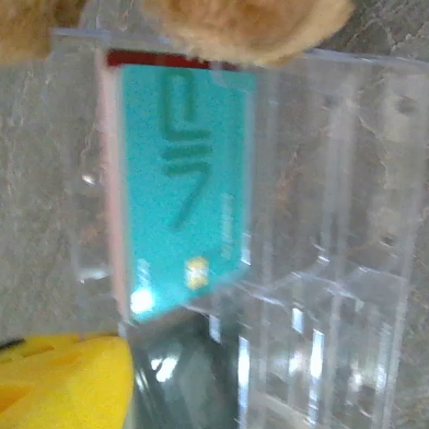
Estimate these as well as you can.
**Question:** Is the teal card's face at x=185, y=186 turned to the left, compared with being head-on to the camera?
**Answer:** Nope.

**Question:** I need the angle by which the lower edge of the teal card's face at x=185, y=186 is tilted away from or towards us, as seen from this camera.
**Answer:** Away by 15°.

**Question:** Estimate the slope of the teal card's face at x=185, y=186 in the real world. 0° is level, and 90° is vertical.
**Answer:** 80°.

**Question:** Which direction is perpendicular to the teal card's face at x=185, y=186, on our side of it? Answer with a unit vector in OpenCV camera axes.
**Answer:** [0.65, 0.25, -0.71]

